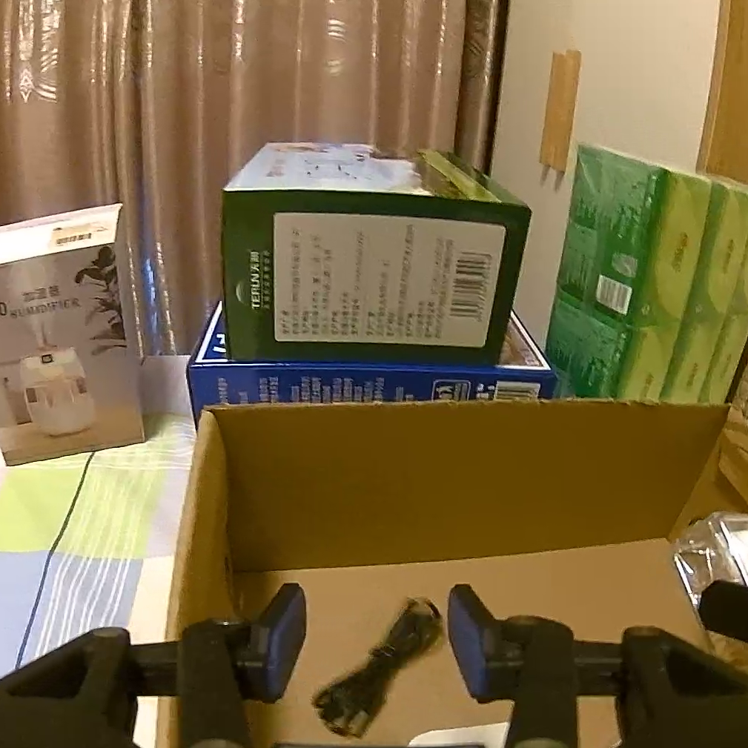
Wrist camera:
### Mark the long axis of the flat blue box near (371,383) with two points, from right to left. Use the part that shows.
(557,386) and (185,386)

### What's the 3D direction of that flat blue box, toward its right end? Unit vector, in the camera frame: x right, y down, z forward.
[1.00, 0.00, 0.09]

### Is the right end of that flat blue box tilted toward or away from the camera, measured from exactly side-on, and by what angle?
5° away

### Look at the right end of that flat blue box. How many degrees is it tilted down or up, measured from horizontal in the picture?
0°

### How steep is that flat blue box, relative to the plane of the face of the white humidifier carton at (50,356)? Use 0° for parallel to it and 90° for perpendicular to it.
16°

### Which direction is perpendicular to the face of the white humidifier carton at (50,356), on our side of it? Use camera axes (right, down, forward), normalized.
[0.35, 0.49, -0.80]

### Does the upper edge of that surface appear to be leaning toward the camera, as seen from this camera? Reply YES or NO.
YES

